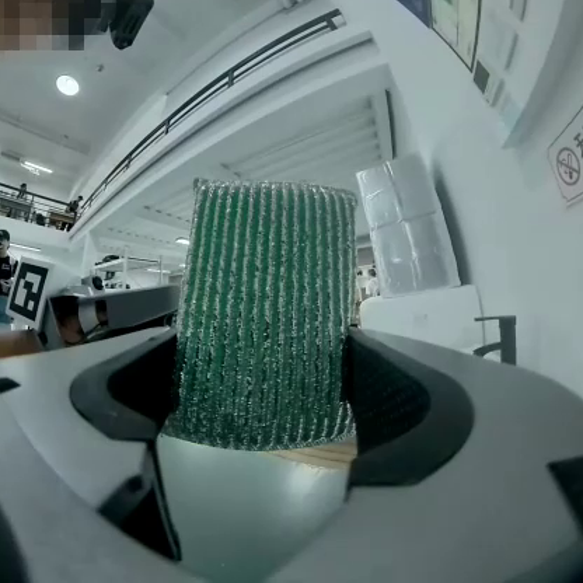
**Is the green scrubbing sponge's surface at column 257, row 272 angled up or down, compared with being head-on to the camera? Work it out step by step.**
Normal (right, down, forward): [0.10, -0.09, -0.99]
Result: up

